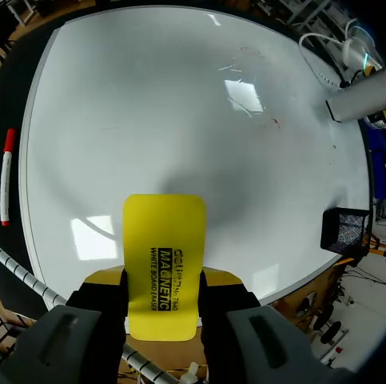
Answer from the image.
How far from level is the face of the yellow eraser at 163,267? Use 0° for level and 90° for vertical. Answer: 5 degrees
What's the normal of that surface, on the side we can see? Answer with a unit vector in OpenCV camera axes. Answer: x=0.19, y=-0.10, z=-0.98
